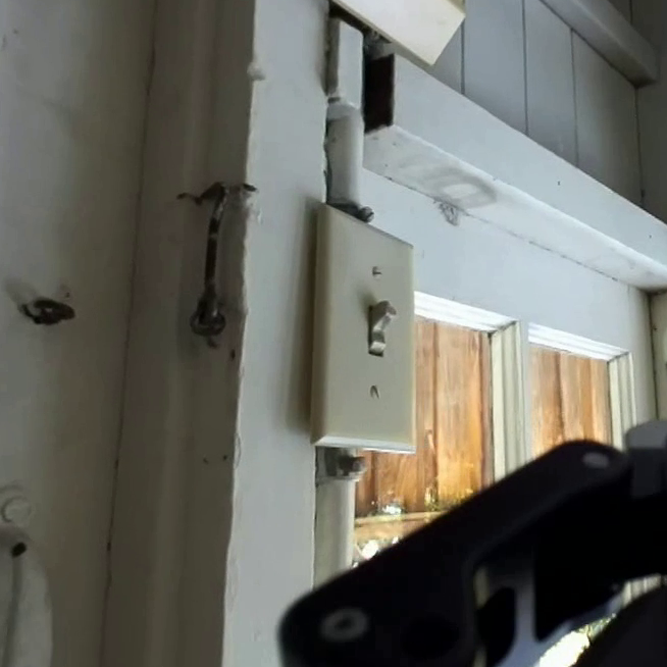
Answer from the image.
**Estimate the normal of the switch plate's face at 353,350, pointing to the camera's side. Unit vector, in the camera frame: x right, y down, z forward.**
[0.71, -0.15, -0.69]

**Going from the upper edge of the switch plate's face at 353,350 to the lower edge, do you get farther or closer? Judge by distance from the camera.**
closer

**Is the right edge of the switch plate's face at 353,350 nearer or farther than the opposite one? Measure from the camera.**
farther

